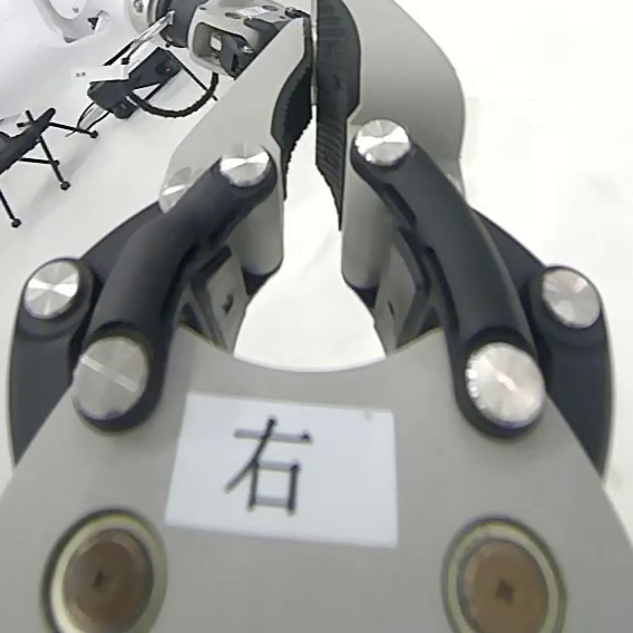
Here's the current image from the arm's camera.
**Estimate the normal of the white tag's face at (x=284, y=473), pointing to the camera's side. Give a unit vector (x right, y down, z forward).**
(0.05, -0.38, -0.92)

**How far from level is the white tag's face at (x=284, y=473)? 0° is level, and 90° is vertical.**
44 deg.

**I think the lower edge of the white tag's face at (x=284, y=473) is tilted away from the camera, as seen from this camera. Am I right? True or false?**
False.

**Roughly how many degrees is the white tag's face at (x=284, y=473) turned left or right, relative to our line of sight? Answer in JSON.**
{"direction": "none", "degrees": 0}

